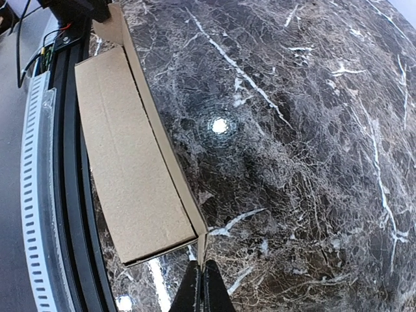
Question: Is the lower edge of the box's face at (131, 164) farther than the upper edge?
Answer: no

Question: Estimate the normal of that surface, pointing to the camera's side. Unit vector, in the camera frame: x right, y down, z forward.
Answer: [-0.04, -0.33, -0.94]

